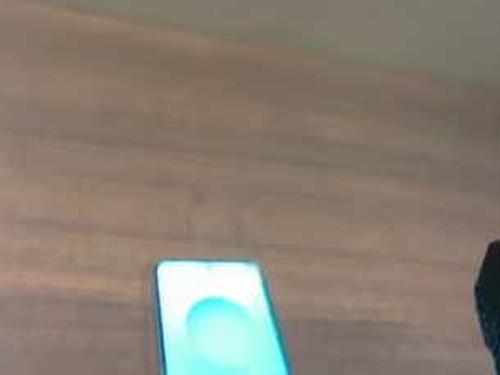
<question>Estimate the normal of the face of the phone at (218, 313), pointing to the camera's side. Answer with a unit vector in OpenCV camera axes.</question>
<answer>x=0.27, y=-0.73, z=-0.63</answer>
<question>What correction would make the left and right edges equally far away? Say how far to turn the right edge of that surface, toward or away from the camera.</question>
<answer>Turn it 17 deg toward the camera.</answer>
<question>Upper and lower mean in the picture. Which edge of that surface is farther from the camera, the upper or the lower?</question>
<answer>Upper.</answer>
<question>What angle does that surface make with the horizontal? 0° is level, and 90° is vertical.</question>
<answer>1 deg.</answer>
